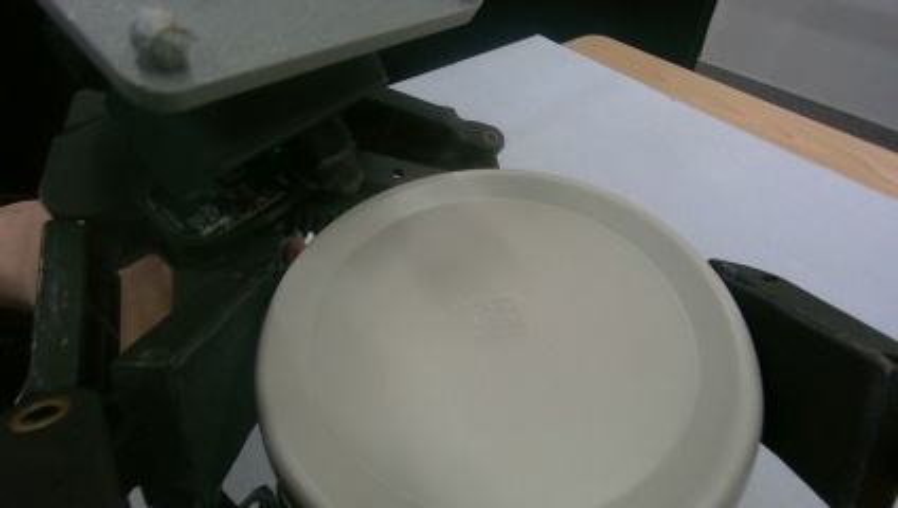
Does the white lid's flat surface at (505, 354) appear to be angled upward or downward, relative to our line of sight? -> Up
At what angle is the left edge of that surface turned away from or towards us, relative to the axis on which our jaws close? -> 0°
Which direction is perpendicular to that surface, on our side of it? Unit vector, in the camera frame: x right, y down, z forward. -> [0.01, -0.64, -0.77]
